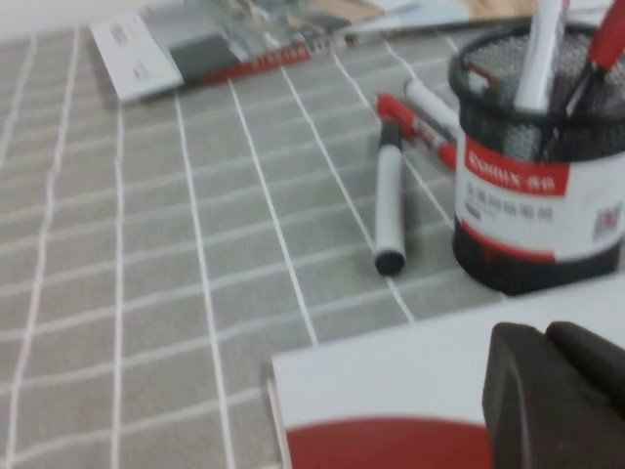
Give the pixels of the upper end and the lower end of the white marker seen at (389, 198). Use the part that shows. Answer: (389, 120) and (390, 275)
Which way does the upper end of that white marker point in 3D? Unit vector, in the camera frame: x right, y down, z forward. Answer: [0.09, -0.64, 0.76]
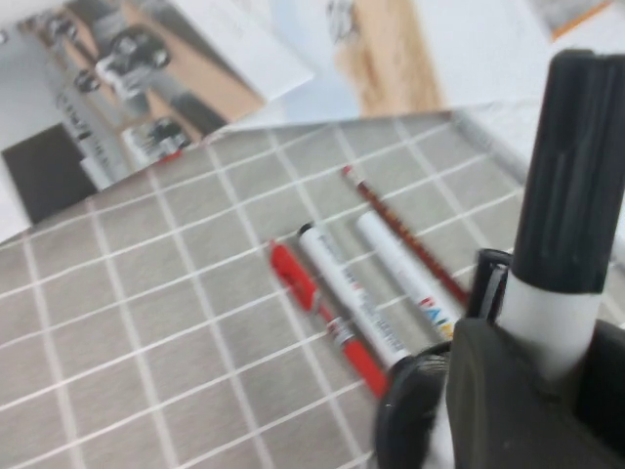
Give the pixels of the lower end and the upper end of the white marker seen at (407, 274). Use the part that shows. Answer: (455, 335) and (362, 215)
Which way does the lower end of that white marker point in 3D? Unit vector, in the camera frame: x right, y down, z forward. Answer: [0.50, 0.72, -0.49]
